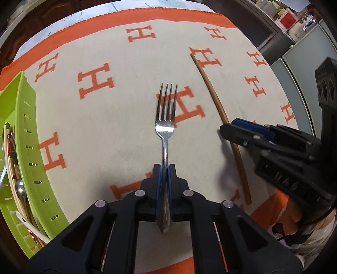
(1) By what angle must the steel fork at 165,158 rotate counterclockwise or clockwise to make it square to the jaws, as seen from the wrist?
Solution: Turn it 1° counterclockwise.
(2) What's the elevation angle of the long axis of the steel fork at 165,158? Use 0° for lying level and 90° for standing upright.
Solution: 3°.
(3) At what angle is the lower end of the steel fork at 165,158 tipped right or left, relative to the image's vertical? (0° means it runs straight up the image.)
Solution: 1° left.
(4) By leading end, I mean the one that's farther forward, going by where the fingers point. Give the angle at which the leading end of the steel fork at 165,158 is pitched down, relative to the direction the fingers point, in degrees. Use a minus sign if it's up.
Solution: -58
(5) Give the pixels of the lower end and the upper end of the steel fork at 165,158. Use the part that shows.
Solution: 163,232 and 166,83
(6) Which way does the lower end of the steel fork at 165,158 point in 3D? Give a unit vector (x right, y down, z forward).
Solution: (-0.01, 0.97, -0.26)
